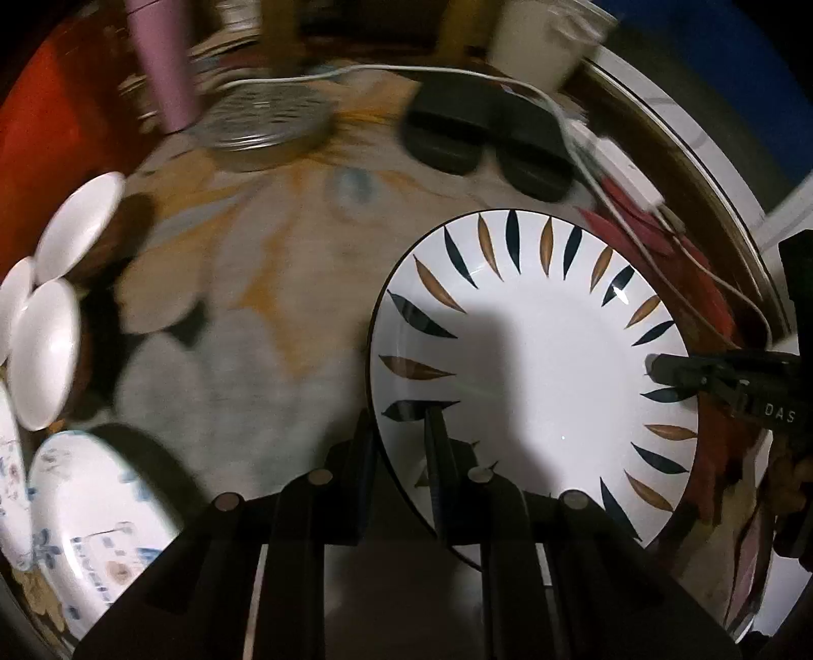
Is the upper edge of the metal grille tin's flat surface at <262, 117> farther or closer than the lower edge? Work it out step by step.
Normal (right, down, forward): (0.17, -0.38, -0.91)
Result: Farther.
